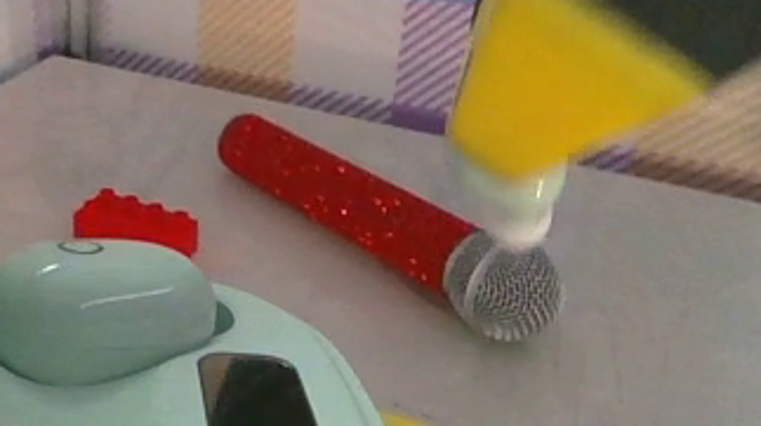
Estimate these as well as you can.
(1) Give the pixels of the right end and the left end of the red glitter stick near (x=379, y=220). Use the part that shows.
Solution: (x=550, y=323) and (x=224, y=128)
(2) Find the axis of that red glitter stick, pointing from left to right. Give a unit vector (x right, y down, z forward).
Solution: [0.67, 0.40, -0.63]
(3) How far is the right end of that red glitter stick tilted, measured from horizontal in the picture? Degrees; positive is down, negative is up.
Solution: 31
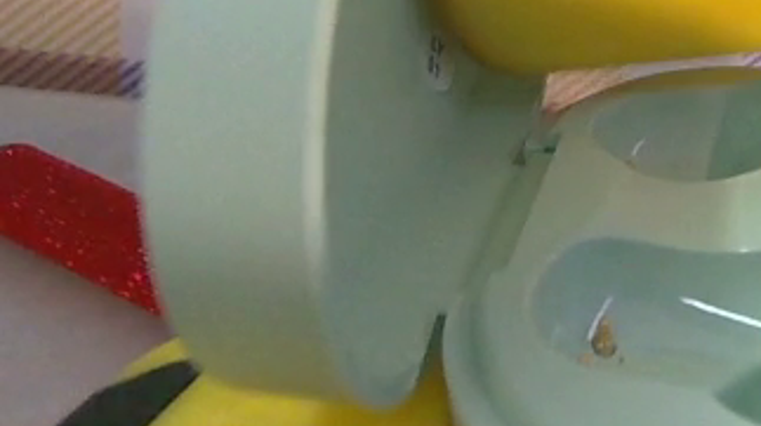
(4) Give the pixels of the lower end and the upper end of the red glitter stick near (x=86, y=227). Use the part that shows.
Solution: (x=157, y=313) and (x=14, y=138)
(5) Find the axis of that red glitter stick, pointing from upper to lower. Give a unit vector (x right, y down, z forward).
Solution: [0.61, 0.59, -0.52]
